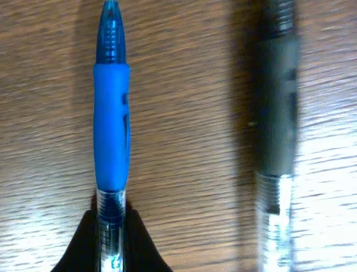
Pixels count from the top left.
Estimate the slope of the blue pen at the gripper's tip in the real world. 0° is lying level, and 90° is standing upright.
6°
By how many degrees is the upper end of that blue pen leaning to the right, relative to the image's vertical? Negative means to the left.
0
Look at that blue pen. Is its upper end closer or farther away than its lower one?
closer
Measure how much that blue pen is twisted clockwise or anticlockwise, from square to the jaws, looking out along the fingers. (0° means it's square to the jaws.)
0°
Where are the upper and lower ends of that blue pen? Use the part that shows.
111,0 and 111,271
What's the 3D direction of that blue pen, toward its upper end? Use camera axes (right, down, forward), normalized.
[0.06, -0.98, -0.20]
